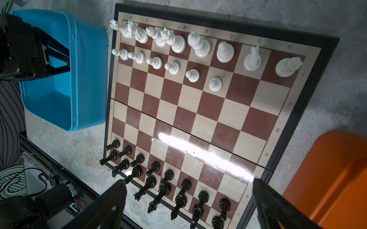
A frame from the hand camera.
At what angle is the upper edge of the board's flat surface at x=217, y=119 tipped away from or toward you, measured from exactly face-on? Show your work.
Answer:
Normal (right, down, forward): x=-0.40, y=0.17, z=-0.90
Result: 12° toward me
